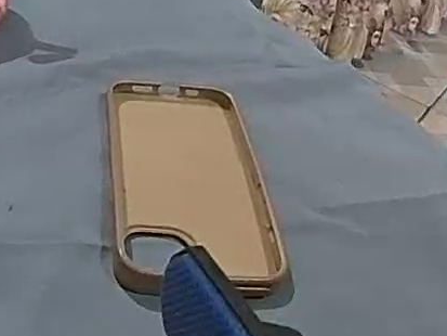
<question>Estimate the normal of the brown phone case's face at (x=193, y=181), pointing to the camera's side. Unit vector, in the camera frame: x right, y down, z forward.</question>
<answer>[0.21, -0.79, -0.58]</answer>
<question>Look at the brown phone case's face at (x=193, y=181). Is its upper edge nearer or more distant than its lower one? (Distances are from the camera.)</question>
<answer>More distant.</answer>
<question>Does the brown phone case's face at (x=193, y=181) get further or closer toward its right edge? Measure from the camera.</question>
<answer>Further.</answer>
